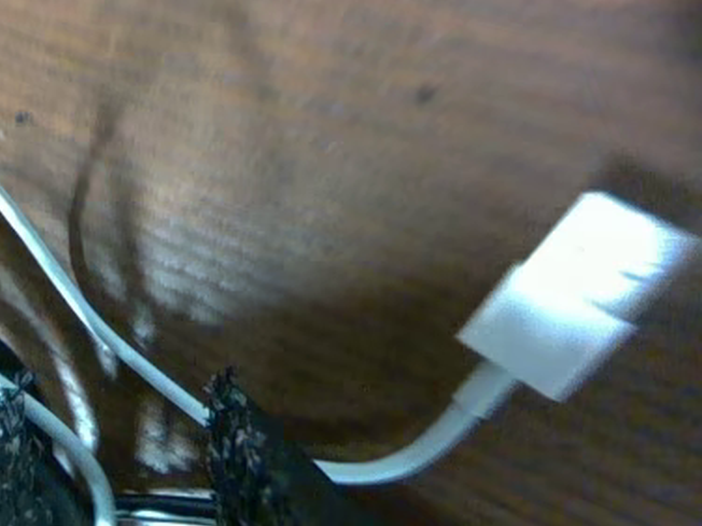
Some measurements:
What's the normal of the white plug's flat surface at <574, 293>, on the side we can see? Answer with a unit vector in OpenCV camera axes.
[-0.03, -0.02, -1.00]
